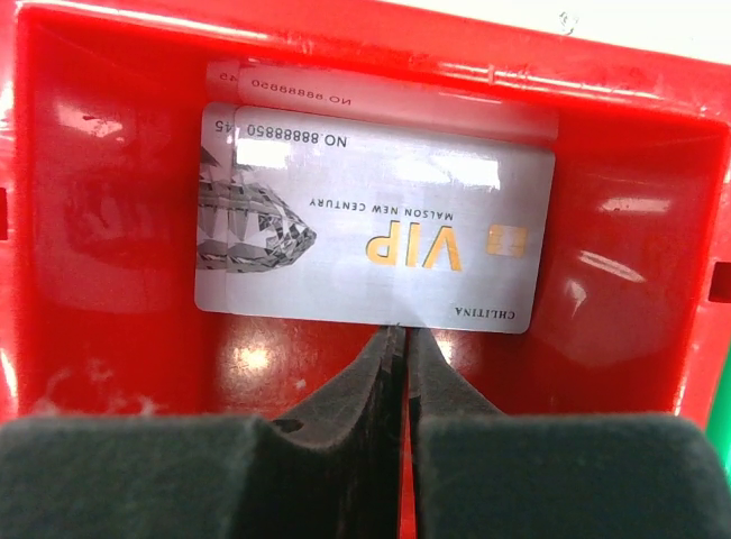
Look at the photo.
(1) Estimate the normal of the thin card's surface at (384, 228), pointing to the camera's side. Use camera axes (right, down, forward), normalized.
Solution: x=0.04, y=0.23, z=-0.97
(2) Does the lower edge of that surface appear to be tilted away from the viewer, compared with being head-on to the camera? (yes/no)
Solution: yes
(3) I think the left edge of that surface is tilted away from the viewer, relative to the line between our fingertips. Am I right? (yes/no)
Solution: no
